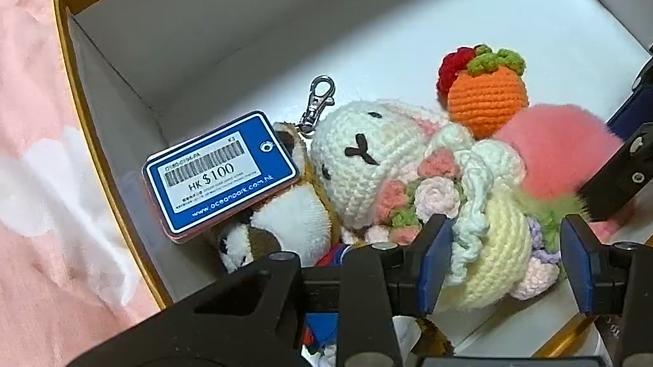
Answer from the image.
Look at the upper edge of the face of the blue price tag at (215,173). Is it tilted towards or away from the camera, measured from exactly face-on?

Away from the camera.

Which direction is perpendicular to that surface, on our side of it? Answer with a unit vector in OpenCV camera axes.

[0.07, -0.50, -0.86]

